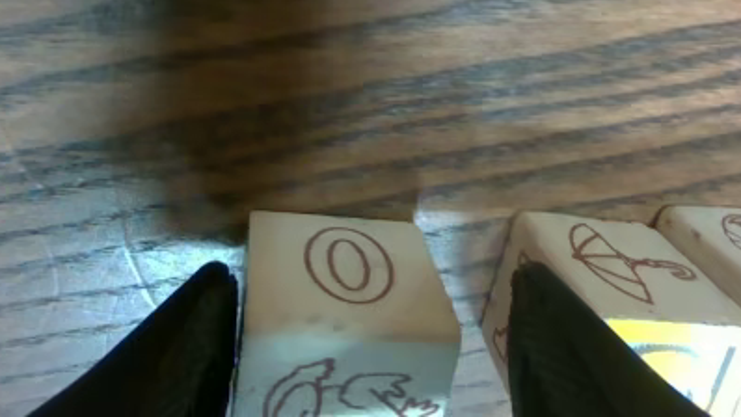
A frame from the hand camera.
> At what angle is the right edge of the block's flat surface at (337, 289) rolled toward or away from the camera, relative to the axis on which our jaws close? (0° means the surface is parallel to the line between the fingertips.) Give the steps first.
Normal (right, down, forward): [0.15, -0.87, -0.47]
Line between the fingertips: [1.00, 0.01, 0.01]
Result: Away from the camera by 8 degrees.
